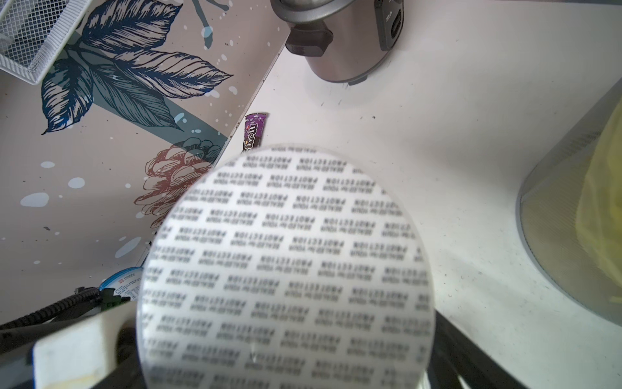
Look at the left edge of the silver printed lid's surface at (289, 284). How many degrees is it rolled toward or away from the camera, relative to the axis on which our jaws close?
4 degrees away.
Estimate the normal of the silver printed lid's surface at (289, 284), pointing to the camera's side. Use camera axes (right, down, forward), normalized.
(-0.06, -0.23, -0.97)
